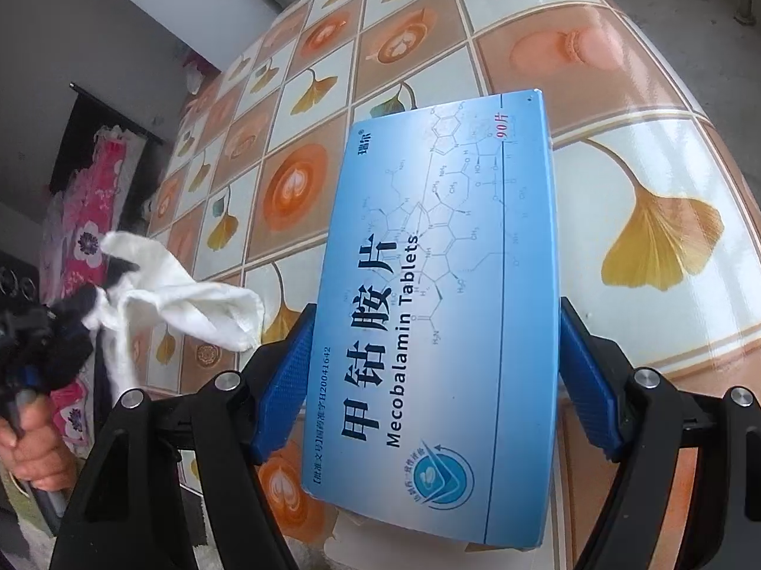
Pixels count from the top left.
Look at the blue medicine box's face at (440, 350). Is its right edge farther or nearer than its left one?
Nearer
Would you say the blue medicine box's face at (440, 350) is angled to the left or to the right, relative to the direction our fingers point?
Left
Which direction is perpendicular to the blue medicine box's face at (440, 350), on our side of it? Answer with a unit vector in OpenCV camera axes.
(-0.49, -0.19, -0.85)
